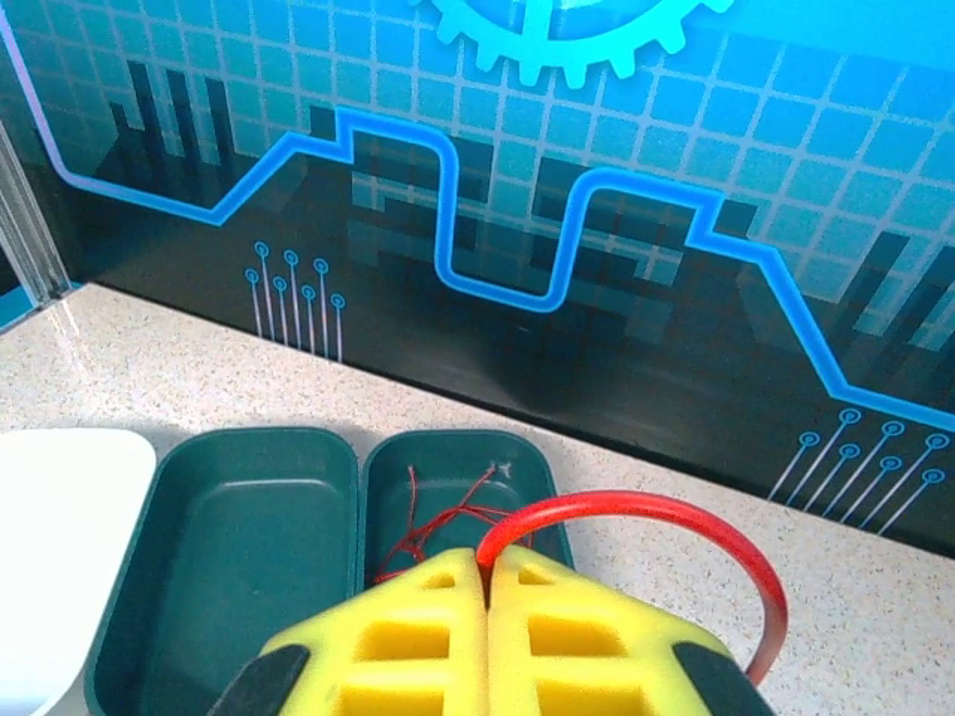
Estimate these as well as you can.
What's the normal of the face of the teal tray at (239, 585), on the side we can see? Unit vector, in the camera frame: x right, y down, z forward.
[0.10, -0.75, -0.65]
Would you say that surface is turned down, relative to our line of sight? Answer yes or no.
no
